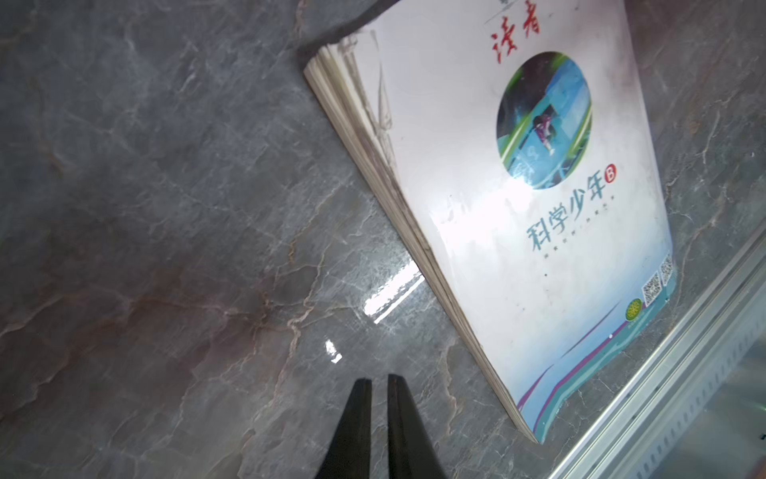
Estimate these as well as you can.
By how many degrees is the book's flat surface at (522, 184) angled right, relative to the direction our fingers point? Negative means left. 19
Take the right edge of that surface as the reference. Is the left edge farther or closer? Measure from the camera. Closer
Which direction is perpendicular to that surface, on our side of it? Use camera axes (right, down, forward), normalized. [0.33, 0.20, -0.92]
